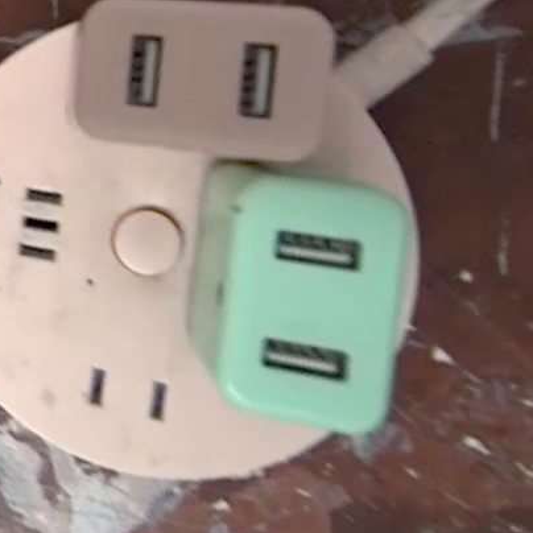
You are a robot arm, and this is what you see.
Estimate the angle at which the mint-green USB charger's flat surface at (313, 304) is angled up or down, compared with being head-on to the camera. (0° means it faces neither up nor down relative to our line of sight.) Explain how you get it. Normal (right, down, forward): x=0.14, y=0.14, z=-0.98
Result: 10 degrees down
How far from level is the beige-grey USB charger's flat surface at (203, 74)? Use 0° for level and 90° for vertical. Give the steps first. Normal (right, down, forward): x=0.17, y=0.14, z=-0.98
Up: x=0.17, y=0.13, z=-0.98
Result: 1 degree
